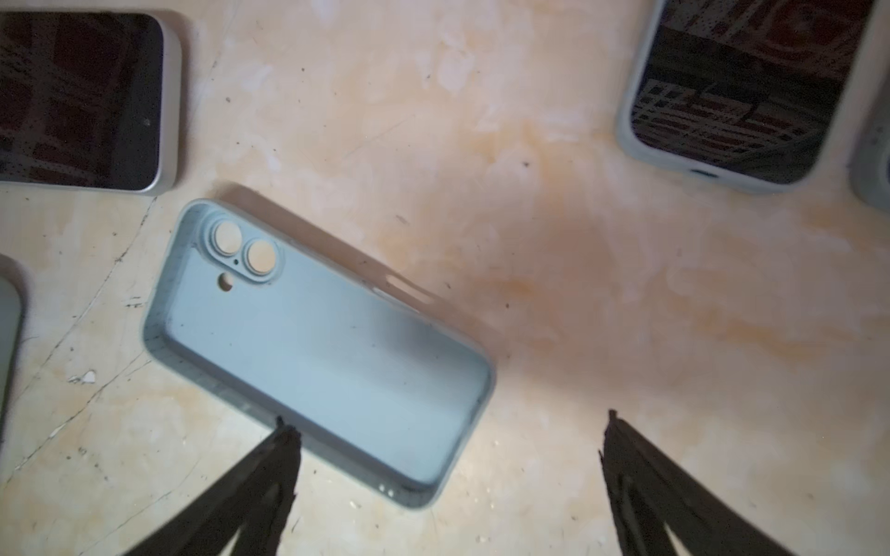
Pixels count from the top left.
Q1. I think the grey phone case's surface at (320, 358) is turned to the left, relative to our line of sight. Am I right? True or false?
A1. true

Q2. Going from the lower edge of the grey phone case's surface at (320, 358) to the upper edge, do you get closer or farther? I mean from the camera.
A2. closer

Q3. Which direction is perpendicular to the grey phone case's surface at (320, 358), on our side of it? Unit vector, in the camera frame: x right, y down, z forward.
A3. (-0.09, 0.07, -0.99)

